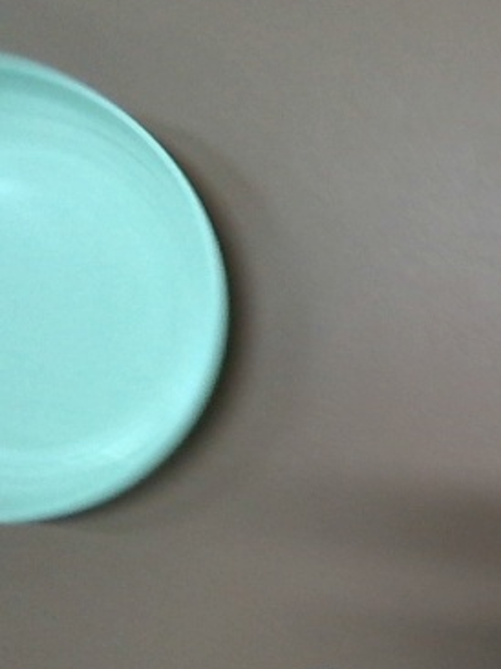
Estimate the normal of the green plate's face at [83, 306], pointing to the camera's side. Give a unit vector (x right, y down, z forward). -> [-0.39, -0.04, -0.92]
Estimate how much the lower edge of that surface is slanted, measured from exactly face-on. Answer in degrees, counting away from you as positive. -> -5
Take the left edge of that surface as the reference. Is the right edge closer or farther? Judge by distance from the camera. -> Closer
